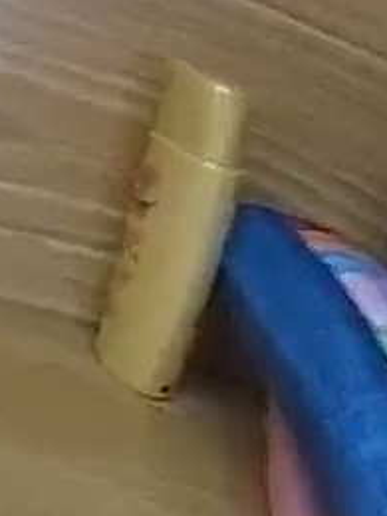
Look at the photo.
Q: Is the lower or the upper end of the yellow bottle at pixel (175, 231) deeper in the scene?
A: Lower.
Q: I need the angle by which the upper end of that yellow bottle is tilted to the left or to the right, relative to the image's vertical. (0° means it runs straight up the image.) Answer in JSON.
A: {"direction": "right", "degrees": 16}
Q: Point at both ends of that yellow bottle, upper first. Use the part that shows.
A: (215, 75) and (128, 386)
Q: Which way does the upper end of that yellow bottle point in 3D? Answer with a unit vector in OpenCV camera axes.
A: [0.34, -0.90, -0.27]
